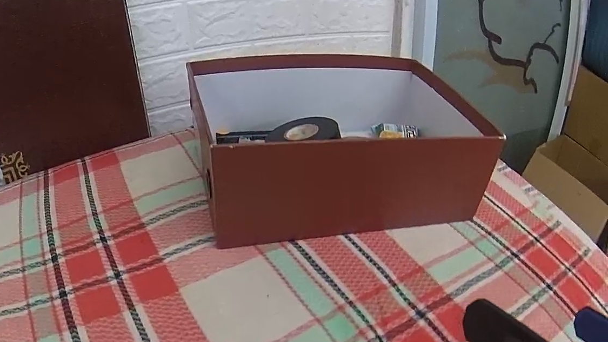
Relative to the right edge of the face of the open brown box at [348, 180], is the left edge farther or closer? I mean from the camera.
closer
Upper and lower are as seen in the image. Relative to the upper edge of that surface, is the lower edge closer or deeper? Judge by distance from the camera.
deeper
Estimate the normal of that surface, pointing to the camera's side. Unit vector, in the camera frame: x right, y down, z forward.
(0.29, 0.61, -0.74)
